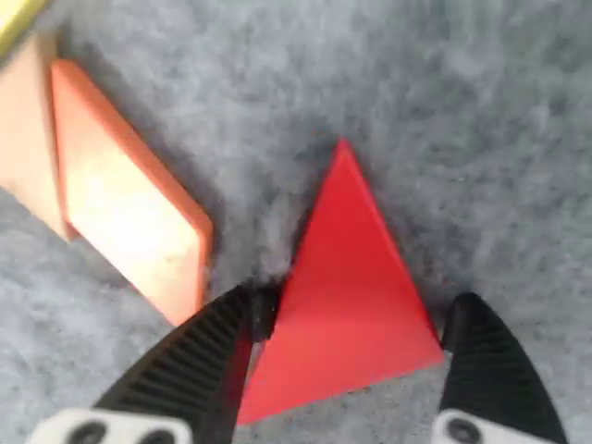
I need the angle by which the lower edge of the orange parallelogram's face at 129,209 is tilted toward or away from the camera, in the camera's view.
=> Away by 27 degrees
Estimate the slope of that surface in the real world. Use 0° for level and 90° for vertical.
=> 1 degree
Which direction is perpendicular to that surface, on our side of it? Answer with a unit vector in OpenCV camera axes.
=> [-0.07, 0.45, -0.89]
